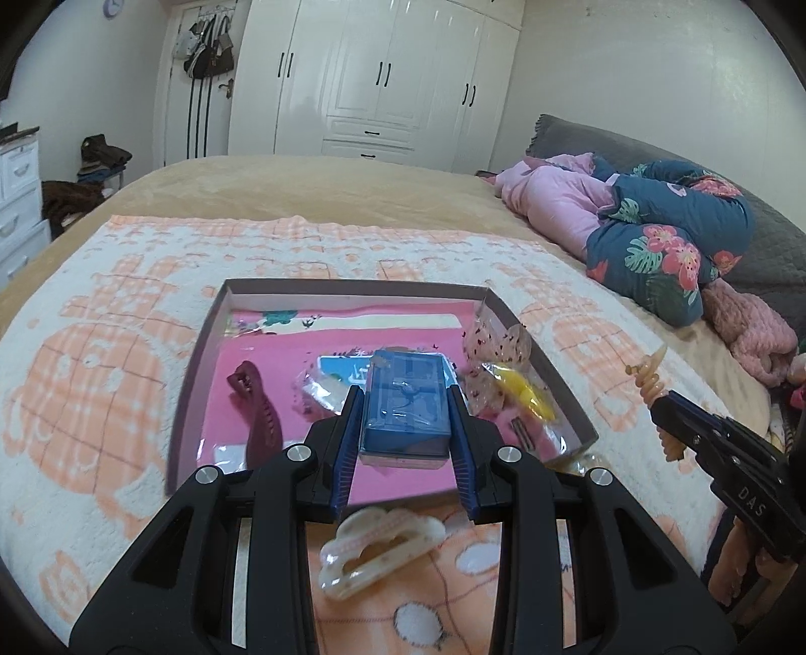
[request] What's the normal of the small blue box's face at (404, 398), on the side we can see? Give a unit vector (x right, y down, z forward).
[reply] (0.09, -0.81, -0.59)
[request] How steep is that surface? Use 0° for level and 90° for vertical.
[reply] 6°
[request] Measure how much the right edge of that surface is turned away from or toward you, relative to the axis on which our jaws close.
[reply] 4° away from me
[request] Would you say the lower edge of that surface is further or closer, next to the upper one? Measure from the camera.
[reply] Closer
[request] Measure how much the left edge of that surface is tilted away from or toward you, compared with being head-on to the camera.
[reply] 7° toward me
